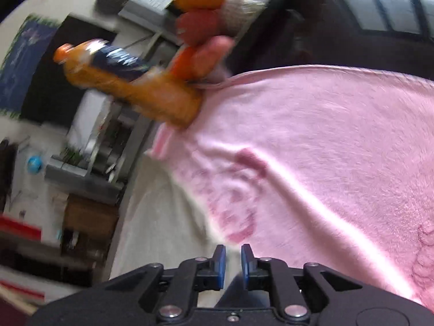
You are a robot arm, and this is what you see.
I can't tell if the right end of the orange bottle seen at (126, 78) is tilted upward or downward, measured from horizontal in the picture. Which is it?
downward
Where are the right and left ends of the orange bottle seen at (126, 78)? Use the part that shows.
(196, 116) and (57, 48)
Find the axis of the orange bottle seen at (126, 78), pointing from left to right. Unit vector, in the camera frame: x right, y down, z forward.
x=0.75, y=0.39, z=0.53
